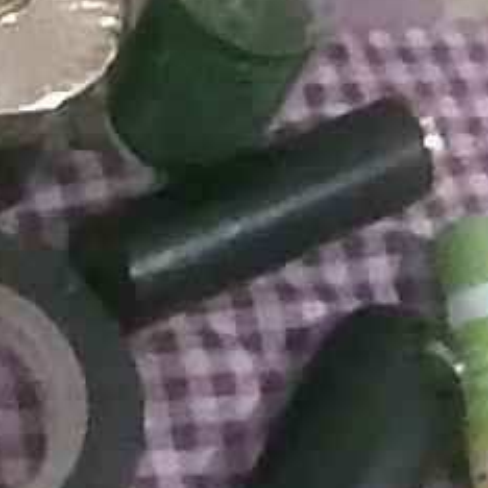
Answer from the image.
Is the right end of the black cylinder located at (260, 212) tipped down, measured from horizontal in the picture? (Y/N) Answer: N
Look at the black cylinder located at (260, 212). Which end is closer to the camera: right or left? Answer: left
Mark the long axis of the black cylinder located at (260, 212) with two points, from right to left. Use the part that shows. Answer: (437, 132) and (81, 290)
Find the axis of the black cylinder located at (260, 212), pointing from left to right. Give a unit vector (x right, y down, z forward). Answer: (0.79, -0.34, 0.51)
